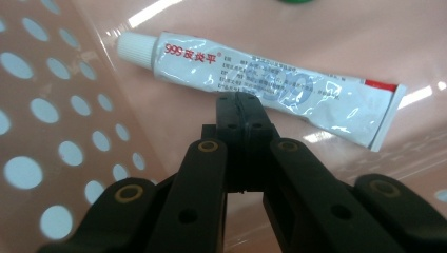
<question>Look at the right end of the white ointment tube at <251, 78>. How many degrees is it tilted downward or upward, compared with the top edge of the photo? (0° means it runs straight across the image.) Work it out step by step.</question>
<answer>Ends: right <393, 120>; left <117, 39>
Result: down by 16 degrees</answer>
